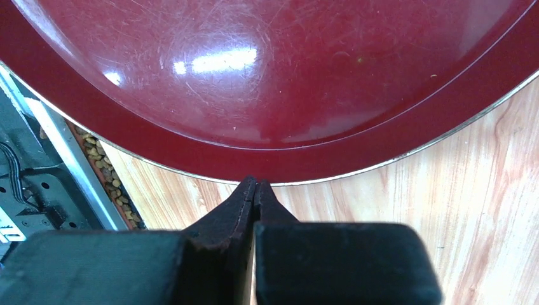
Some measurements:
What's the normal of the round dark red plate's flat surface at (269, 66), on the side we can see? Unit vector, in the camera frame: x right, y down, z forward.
(-0.10, 0.48, -0.87)
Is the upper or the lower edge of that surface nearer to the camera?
the upper edge
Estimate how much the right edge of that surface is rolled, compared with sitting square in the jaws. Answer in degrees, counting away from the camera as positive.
-6
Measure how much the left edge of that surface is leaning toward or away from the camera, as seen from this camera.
6 degrees away from the camera
